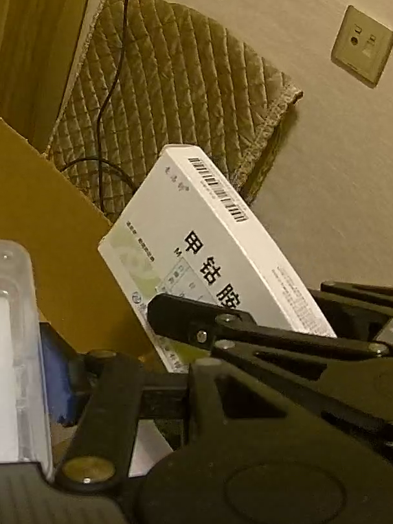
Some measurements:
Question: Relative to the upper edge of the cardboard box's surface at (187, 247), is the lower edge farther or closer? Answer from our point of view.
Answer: farther

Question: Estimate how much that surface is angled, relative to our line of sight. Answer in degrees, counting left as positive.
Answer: 42

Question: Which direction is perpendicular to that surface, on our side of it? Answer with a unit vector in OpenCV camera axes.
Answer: [-0.64, 0.14, -0.75]

